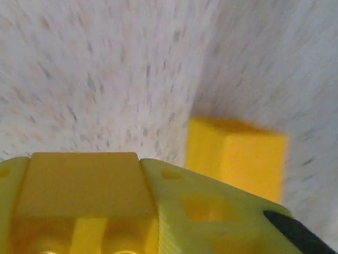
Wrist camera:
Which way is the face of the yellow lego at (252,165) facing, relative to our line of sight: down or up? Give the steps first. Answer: Normal (right, down, forward): [0.41, 0.24, -0.88]
Result: Down.
